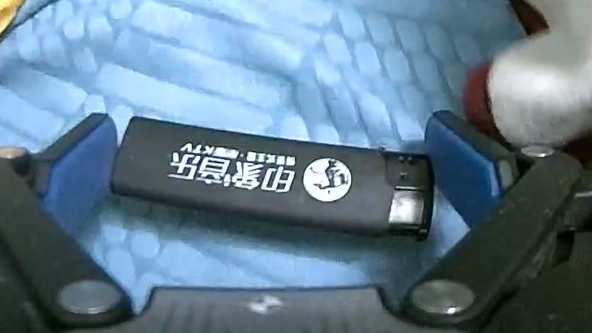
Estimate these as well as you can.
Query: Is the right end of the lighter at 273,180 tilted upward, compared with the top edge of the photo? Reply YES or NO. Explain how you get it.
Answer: Ends: right 433,201; left 115,149
Result: NO
